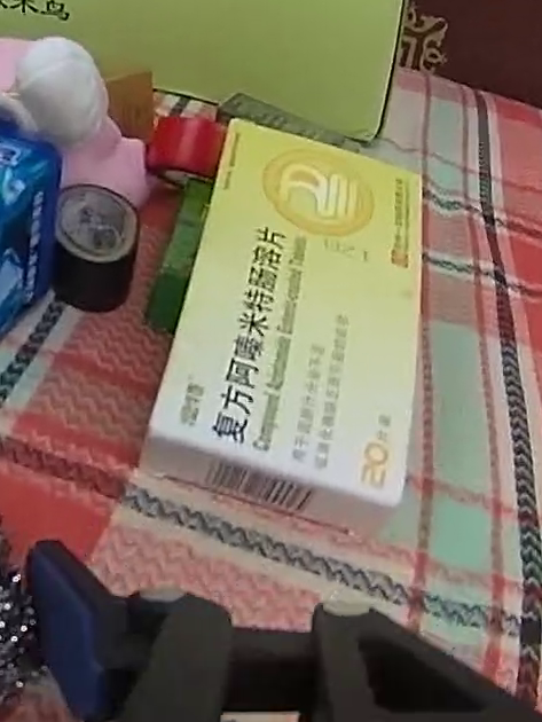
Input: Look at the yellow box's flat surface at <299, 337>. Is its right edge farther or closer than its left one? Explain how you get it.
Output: Normal (right, down, forward): (0.24, -0.56, -0.80)
Result: Farther
